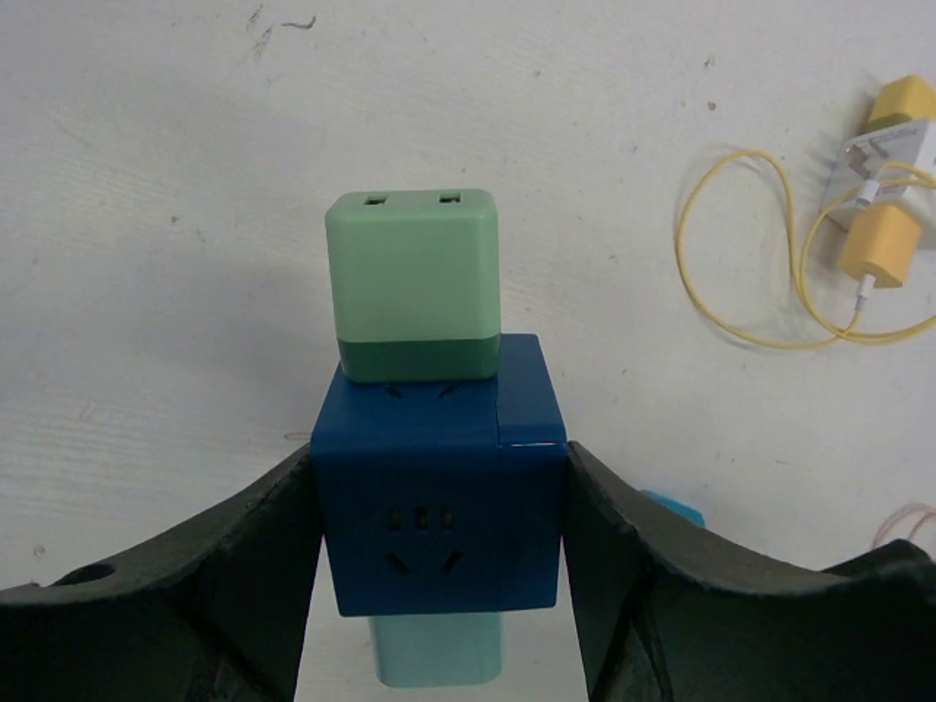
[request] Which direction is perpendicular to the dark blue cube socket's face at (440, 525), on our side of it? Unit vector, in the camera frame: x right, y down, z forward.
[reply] (0.04, 0.34, -0.94)
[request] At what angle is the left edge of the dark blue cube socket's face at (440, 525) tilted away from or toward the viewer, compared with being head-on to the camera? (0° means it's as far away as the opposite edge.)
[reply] 0 deg
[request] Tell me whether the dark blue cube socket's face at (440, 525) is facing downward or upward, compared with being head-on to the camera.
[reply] Down
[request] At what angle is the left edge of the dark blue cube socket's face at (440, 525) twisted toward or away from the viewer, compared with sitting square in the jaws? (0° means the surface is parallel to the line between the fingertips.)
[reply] Toward by 2 deg
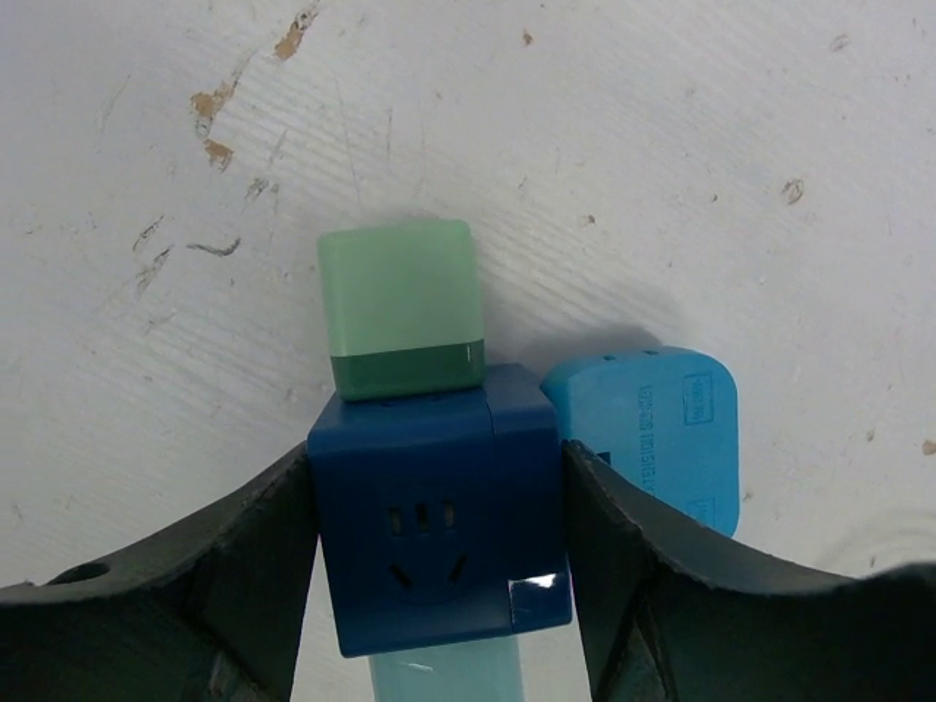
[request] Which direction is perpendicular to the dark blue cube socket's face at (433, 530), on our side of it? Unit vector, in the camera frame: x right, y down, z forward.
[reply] (0.04, 0.18, -0.98)
